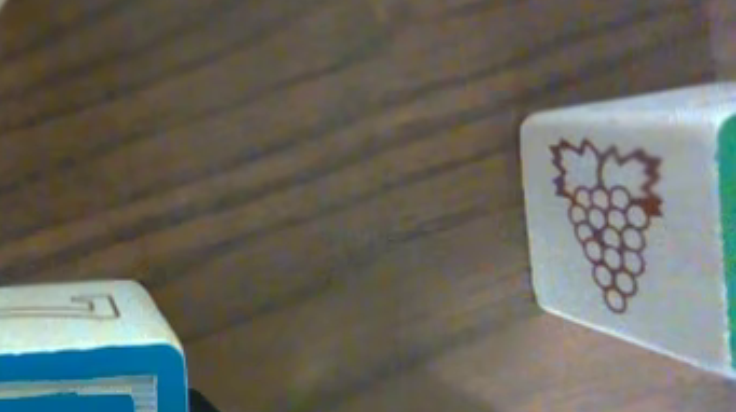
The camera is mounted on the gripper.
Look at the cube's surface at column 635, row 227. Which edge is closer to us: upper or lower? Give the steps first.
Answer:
Normal (right, down, forward): (-0.89, 0.17, -0.42)
Result: the upper edge
